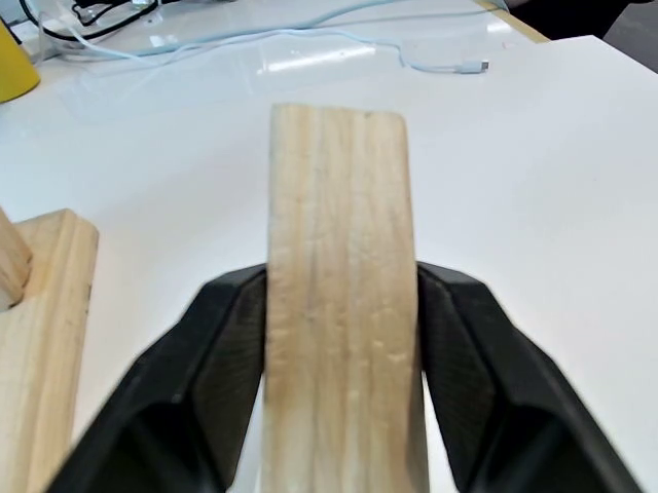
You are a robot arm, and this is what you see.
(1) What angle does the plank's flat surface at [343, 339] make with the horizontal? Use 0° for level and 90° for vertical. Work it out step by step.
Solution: Normal (right, down, forward): [-0.03, -0.27, -0.96]
Up: [-0.09, -0.61, -0.79]
Result: 23 deg.
